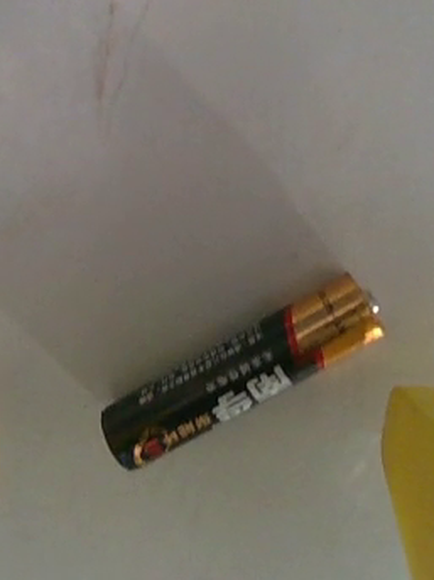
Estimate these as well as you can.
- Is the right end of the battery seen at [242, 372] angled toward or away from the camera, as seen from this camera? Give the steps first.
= Ends: right [375, 301]; left [107, 444]
Axis, left to right (right, down, forward): x=0.86, y=-0.48, z=-0.16
Result: toward
